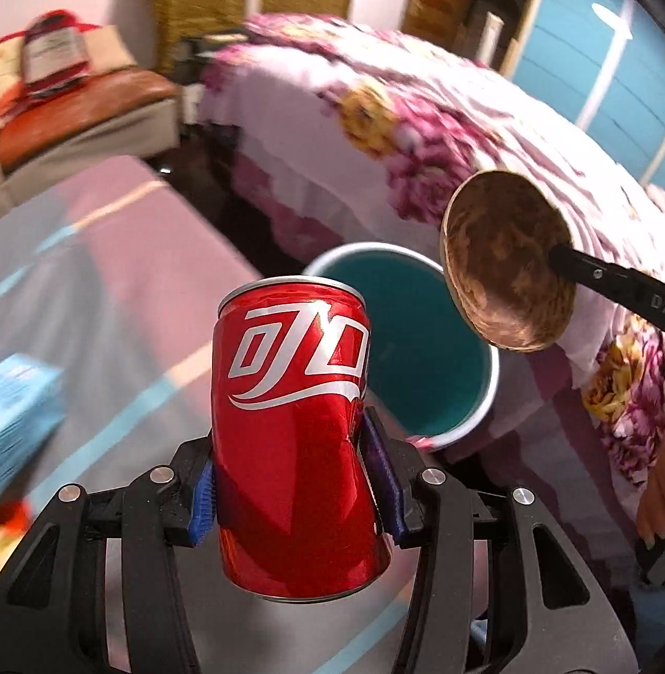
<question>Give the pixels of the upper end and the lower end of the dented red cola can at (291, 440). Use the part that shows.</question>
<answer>(287, 276) and (298, 602)</answer>
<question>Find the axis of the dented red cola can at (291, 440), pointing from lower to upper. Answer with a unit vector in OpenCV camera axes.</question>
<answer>[-0.07, -0.93, 0.35]</answer>
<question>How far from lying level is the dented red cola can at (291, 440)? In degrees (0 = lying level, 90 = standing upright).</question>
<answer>8°</answer>
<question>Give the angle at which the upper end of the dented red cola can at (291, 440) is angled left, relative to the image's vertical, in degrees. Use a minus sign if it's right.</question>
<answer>2</answer>
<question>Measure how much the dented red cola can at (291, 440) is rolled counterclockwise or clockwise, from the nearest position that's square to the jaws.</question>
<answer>3° counterclockwise</answer>
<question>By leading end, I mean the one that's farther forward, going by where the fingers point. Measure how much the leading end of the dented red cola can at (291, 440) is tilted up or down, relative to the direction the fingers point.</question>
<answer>54° up</answer>
